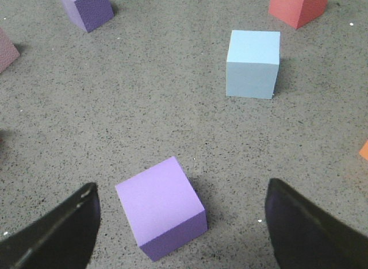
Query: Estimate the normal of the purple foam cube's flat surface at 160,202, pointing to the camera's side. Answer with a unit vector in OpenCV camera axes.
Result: (-0.09, -0.54, -0.84)
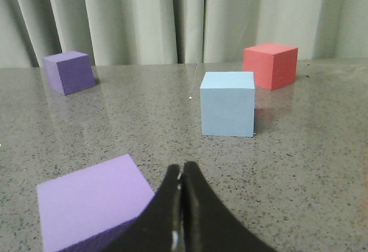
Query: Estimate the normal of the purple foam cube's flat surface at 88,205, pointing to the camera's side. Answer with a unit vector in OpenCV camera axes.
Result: (-0.06, -0.87, -0.48)
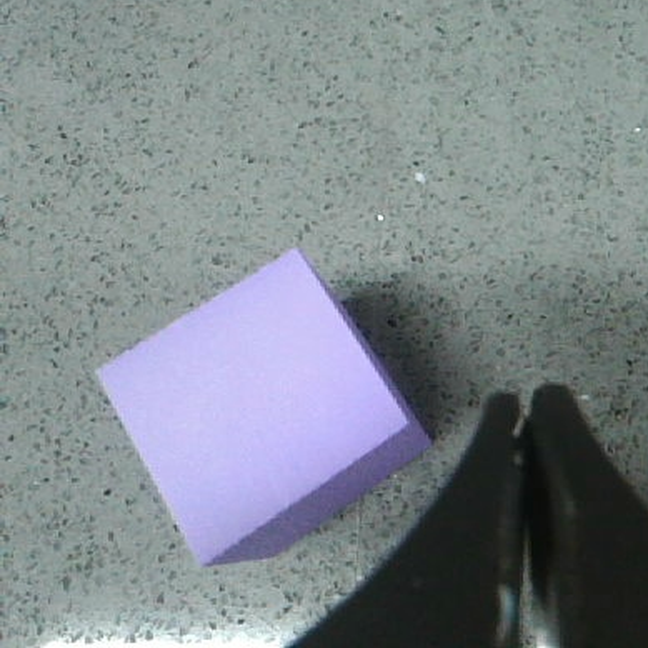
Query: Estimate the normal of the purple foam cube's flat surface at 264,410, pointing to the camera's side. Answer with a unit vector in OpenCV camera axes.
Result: (-0.21, -0.21, -0.95)
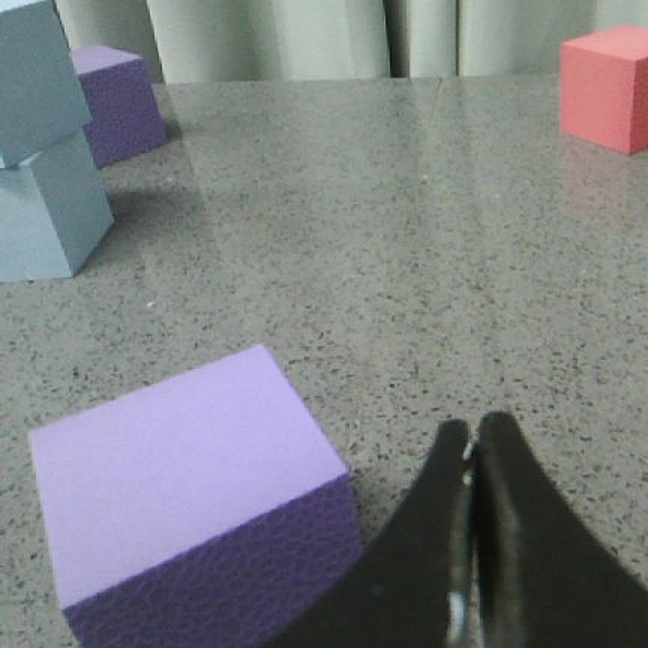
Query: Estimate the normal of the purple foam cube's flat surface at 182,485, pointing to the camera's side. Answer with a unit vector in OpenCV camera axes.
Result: (-0.15, -0.81, -0.57)
